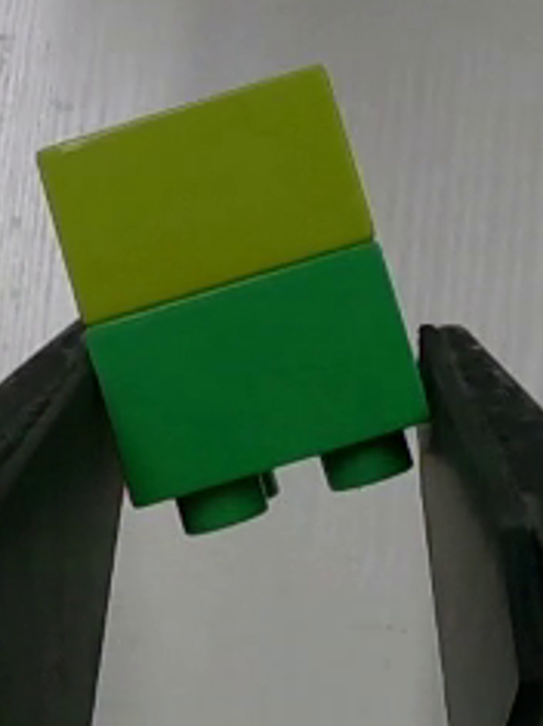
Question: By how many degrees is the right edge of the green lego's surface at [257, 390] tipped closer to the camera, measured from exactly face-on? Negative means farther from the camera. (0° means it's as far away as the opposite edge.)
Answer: 3

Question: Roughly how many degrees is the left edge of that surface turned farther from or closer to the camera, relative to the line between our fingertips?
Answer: 0°

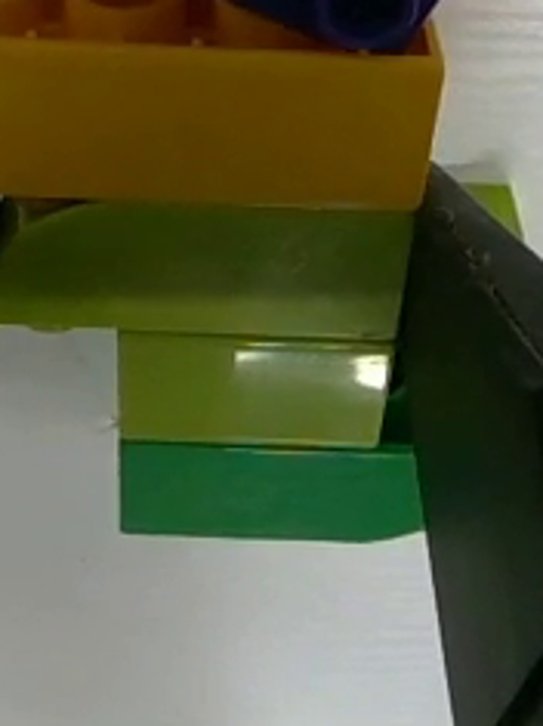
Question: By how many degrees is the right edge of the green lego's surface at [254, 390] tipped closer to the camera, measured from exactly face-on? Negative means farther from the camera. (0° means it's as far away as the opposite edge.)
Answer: 5

